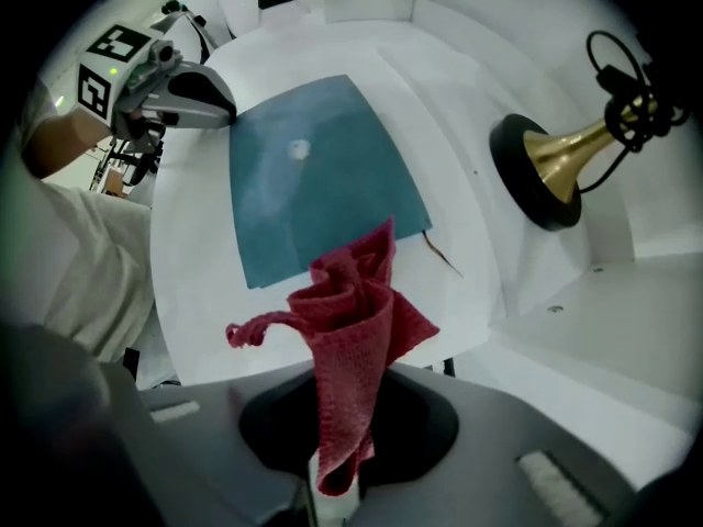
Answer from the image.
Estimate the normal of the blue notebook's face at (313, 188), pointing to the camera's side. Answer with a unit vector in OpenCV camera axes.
[-0.06, -0.11, -0.99]
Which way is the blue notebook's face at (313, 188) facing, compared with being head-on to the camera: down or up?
up
